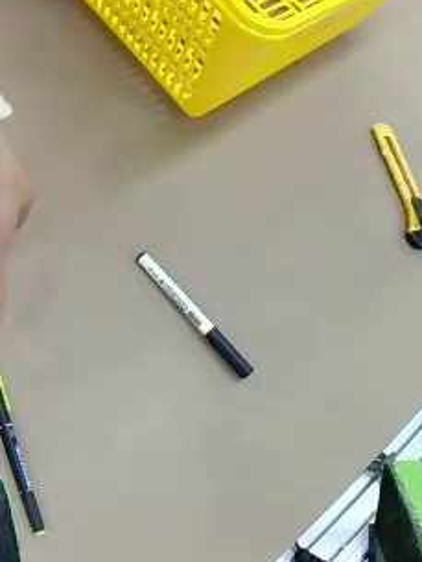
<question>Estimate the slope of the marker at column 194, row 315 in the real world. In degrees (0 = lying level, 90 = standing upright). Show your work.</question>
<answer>Ends: upper column 139, row 255; lower column 249, row 375
Axis, lower to upper (right, down, forward): (-0.68, -0.73, 0.08)
Up: (0.33, -0.31, -0.89)
Result: 4 degrees</answer>
